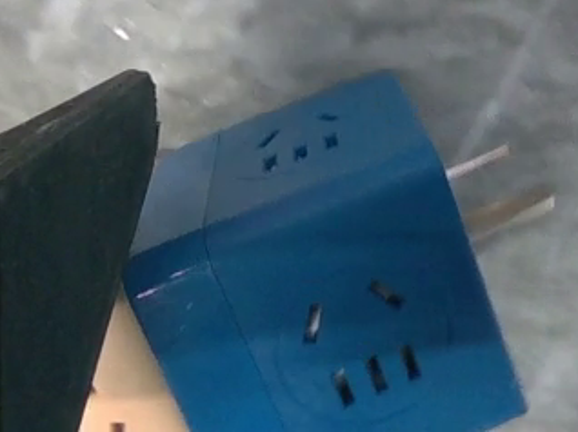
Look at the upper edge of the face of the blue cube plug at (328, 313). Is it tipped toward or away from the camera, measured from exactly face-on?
toward
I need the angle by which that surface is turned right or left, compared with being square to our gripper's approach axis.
10 degrees right
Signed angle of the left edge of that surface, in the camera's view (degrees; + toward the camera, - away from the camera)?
3
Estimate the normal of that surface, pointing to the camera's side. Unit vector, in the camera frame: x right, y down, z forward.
x=0.00, y=0.39, z=-0.92
